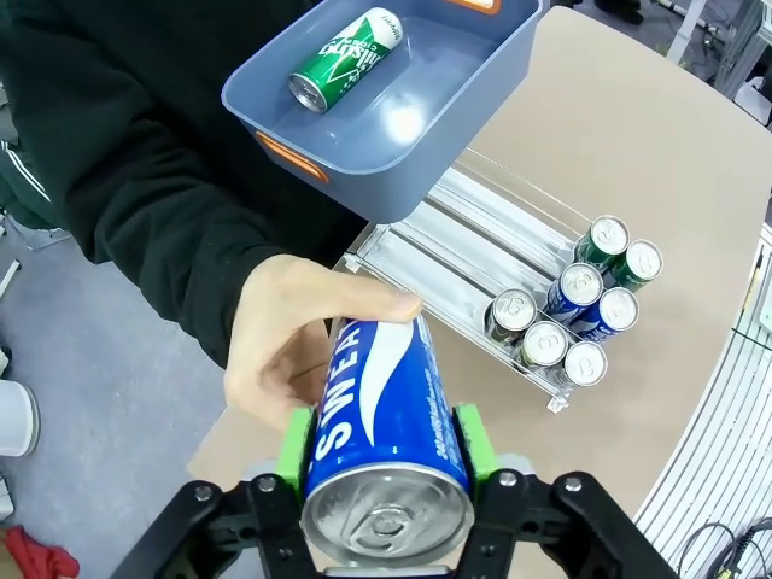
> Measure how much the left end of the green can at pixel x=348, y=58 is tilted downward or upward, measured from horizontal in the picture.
40° downward
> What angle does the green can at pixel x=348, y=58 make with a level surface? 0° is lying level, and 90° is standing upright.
2°
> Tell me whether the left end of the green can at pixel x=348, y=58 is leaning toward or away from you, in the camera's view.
toward me
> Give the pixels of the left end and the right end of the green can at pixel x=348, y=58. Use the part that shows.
x=299, y=100 and x=398, y=18
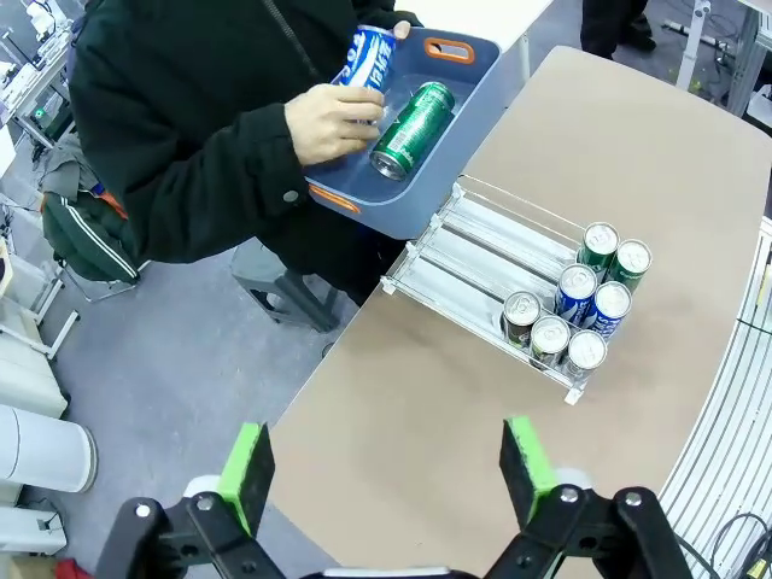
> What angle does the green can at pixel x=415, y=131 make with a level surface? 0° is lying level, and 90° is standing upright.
5°
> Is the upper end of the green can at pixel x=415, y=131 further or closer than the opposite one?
further
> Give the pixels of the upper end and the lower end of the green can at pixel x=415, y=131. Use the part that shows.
x=444, y=86 and x=387, y=176
